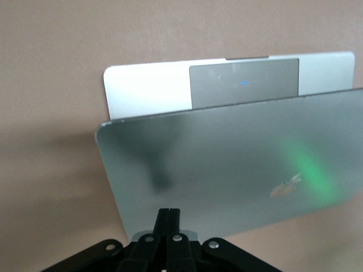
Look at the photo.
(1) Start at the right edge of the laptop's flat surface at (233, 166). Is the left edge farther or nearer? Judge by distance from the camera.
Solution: nearer
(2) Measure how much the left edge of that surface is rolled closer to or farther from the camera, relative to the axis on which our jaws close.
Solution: closer by 15°
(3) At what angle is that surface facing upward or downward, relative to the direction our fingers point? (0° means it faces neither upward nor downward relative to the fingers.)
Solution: down by 14°
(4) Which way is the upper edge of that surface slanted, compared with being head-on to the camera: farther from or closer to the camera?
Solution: closer
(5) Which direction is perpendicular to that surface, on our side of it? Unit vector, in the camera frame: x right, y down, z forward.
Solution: [0.26, 0.29, -0.92]
